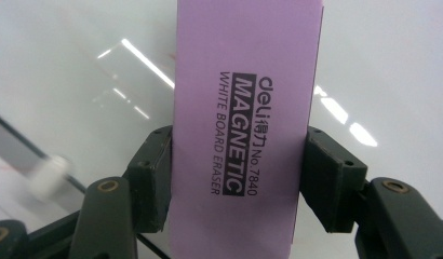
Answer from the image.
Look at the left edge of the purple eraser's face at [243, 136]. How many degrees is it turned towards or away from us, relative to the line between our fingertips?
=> 3 degrees away
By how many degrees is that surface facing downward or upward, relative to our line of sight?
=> 12 degrees down
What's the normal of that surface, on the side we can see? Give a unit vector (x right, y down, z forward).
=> x=-0.01, y=0.18, z=-0.98
